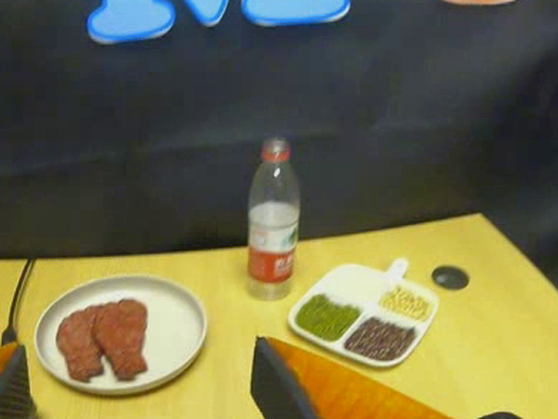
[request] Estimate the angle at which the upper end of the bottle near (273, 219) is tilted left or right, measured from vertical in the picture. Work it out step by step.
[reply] Ends: upper (275, 138); lower (268, 299)
Result: 2 degrees right
